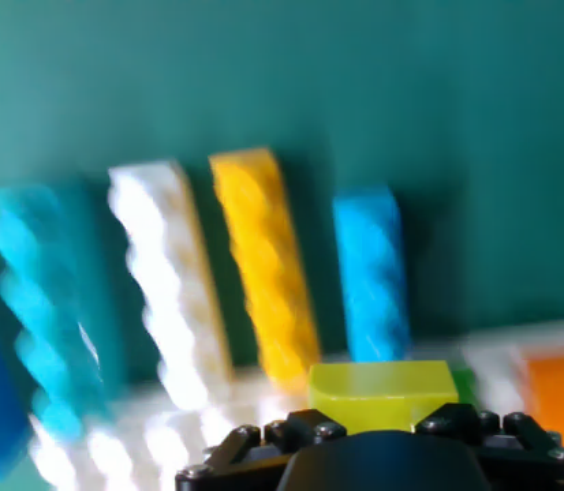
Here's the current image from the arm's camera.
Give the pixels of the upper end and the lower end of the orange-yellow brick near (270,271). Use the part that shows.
(240,150) and (298,390)

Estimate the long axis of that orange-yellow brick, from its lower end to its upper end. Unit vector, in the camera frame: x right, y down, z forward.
x=-0.22, y=-0.95, z=-0.23

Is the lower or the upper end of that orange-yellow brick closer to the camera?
the upper end

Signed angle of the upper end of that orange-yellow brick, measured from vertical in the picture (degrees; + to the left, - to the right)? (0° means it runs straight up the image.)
14

